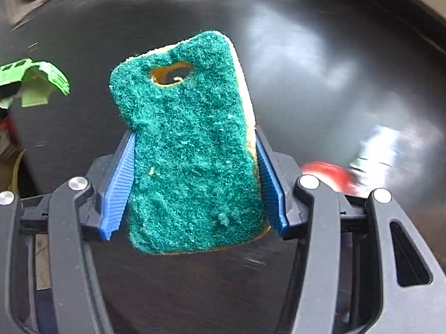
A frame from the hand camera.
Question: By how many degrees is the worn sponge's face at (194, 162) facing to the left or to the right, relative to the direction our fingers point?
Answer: 13° to the left

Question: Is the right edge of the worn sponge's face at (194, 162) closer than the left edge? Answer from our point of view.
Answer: yes

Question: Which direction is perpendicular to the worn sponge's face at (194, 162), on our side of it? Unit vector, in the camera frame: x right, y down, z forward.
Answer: [-0.07, -0.04, -1.00]

